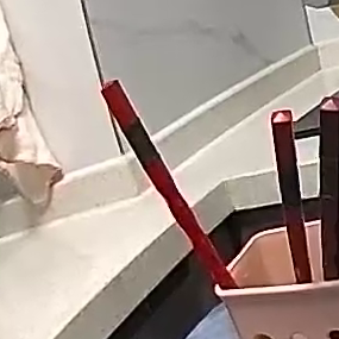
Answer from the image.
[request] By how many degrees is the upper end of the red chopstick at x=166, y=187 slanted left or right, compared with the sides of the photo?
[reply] left by 31°
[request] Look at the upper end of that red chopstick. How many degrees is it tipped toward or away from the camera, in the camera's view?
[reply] toward the camera by 11°
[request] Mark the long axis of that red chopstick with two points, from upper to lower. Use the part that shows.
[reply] x=106, y=81 and x=231, y=290
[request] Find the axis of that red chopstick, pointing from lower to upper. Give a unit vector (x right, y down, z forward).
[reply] [-0.54, -0.83, -0.17]
